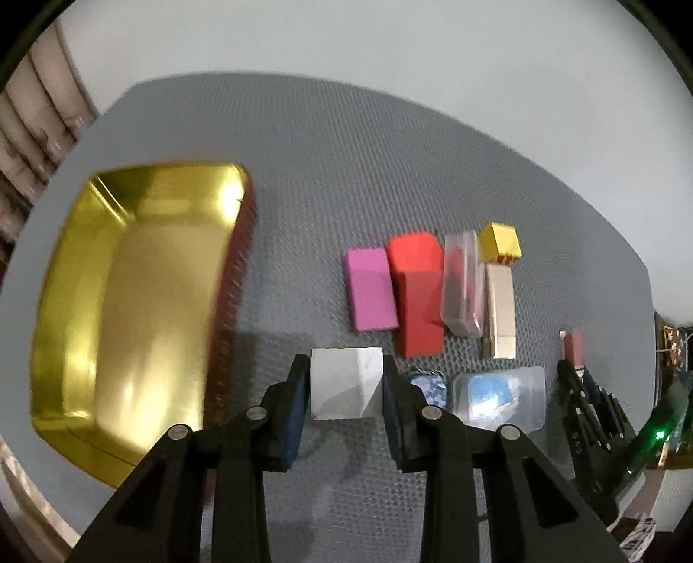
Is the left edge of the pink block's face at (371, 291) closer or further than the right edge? closer
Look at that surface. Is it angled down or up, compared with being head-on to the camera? up
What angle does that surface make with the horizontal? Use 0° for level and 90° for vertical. 4 degrees
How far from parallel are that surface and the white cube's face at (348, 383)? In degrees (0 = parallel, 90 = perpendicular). 5 degrees
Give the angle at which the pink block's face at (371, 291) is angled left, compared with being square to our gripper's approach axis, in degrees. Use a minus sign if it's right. -7
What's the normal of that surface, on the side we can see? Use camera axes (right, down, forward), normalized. [0.13, -0.29, -0.95]
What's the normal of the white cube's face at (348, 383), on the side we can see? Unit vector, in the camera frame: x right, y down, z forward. [0.05, -0.31, -0.95]
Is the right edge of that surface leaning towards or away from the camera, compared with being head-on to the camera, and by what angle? 3 degrees away
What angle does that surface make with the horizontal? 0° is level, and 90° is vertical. 5 degrees
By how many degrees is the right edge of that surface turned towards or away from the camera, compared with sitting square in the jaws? 2 degrees away
